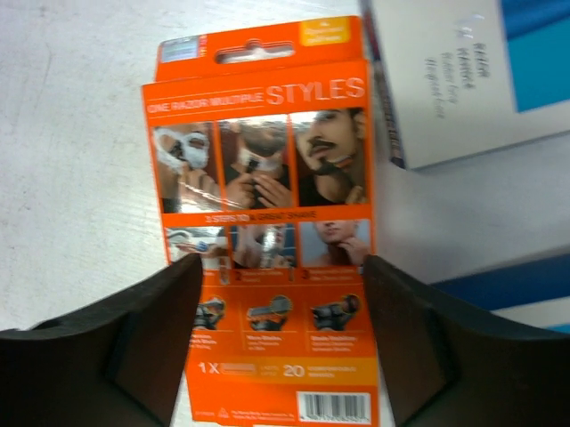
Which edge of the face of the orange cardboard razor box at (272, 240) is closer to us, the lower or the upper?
upper
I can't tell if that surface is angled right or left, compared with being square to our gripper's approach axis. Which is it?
left
